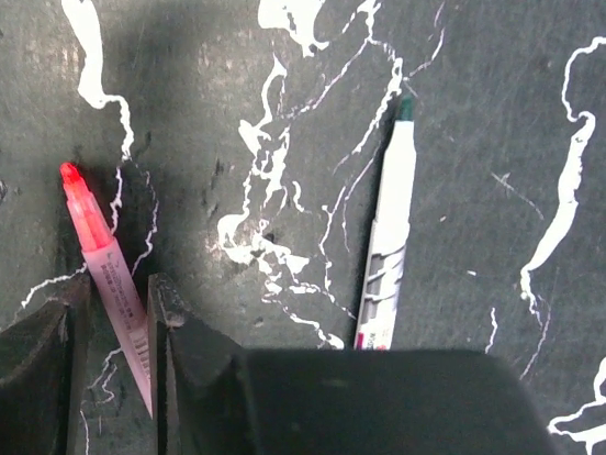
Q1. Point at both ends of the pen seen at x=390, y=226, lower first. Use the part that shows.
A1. x=373, y=352 and x=406, y=97

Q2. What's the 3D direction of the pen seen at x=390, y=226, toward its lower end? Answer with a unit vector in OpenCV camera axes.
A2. x=-0.08, y=0.97, z=0.24

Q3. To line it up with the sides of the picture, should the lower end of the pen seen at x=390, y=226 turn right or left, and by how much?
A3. Turn it right by 7°.

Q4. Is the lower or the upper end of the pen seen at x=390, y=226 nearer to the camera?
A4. The upper end.

